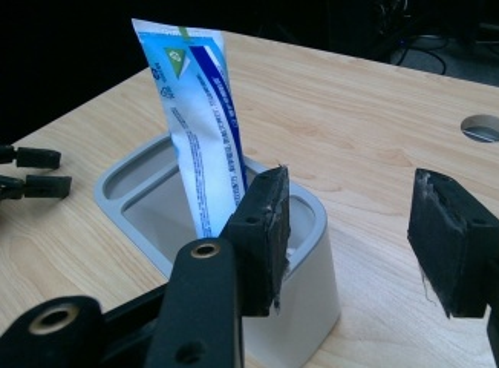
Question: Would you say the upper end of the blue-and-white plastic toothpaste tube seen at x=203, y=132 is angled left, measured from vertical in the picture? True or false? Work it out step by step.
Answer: Ends: upper x=178, y=17; lower x=225, y=233
Result: True

